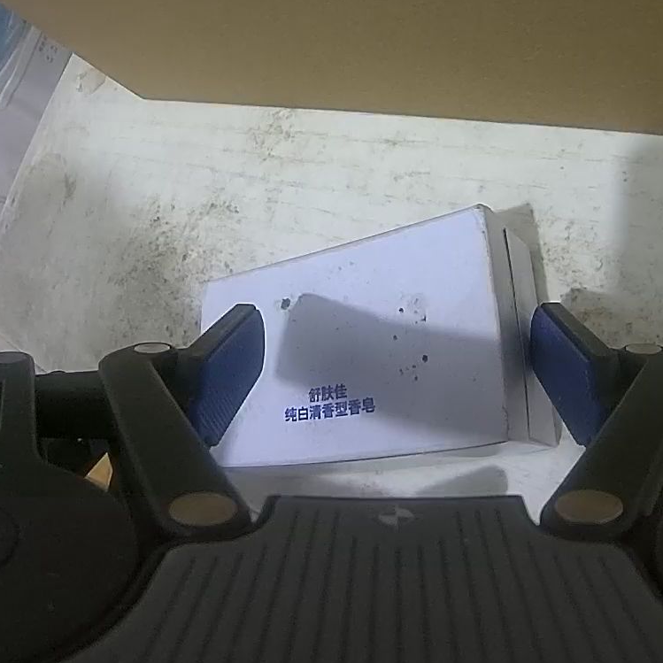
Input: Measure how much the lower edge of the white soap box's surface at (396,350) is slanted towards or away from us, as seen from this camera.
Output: towards by 9 degrees
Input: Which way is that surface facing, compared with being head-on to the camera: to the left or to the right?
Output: left
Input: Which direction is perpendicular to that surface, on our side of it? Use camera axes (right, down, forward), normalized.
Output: [-0.55, -0.17, -0.82]
